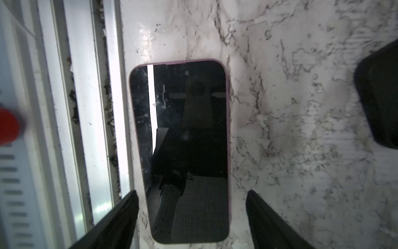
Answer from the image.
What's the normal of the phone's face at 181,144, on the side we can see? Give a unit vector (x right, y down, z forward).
[0.00, 0.27, -0.96]

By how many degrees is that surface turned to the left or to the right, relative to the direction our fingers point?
3° left

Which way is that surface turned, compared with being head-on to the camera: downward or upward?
down

